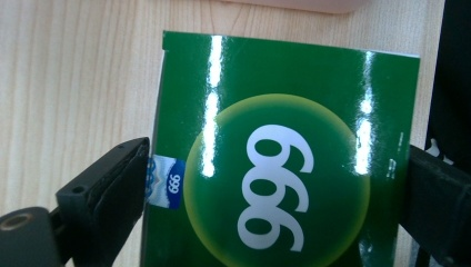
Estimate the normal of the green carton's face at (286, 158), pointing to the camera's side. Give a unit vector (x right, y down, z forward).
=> (-0.03, 0.01, -1.00)
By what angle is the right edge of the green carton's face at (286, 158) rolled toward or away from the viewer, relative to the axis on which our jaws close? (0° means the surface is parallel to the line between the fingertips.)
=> Toward by 2 degrees
